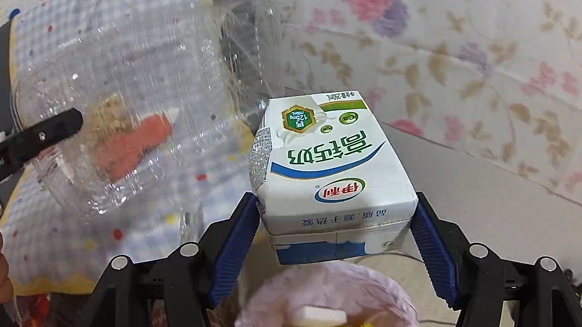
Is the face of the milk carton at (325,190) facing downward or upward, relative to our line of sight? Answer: up
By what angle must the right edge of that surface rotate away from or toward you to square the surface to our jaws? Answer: turn it 5° away from me
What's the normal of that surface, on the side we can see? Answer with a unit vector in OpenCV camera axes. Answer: x=-0.17, y=-0.80, z=-0.58
